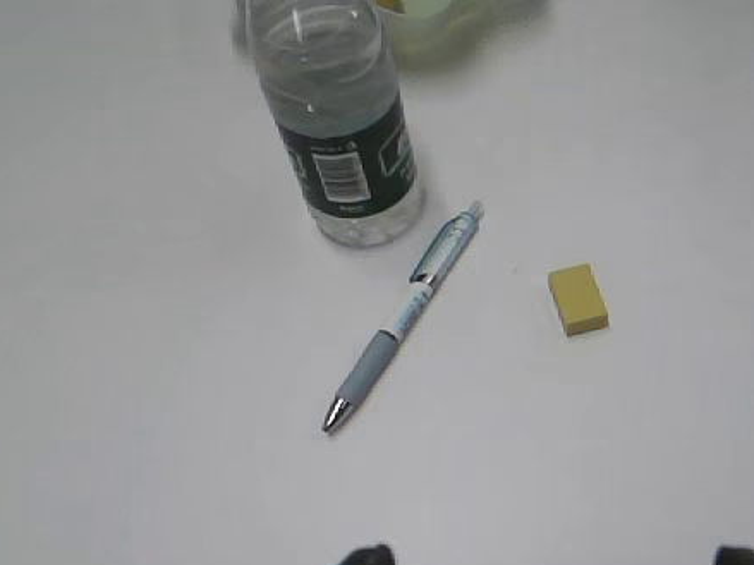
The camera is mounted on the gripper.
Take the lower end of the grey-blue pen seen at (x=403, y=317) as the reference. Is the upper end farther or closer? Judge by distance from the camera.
Farther.
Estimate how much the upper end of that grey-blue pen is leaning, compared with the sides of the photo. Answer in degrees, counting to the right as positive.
33
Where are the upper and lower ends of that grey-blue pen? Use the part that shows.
(x=477, y=201) and (x=328, y=433)
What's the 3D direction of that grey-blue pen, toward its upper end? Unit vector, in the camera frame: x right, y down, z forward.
(0.49, -0.72, 0.50)
